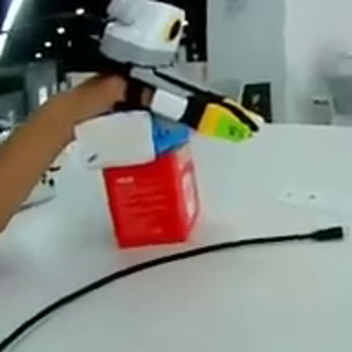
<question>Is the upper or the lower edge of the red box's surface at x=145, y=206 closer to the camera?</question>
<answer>upper</answer>
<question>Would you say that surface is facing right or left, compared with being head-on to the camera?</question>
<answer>left</answer>
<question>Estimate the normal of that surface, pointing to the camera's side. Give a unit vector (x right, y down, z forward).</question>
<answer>x=-0.17, y=0.26, z=-0.95</answer>
